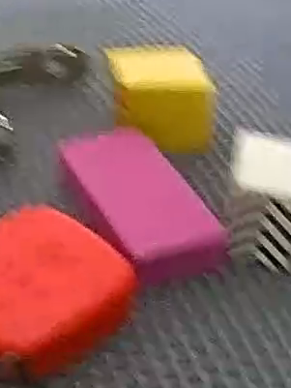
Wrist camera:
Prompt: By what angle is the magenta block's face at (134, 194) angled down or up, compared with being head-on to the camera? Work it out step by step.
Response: Normal (right, down, forward): (0.05, -0.77, -0.64)
Result: 50° up

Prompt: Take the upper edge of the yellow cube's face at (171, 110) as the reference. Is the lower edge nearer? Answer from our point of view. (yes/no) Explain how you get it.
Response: Normal (right, down, forward): (0.13, 0.46, -0.88)
Result: no

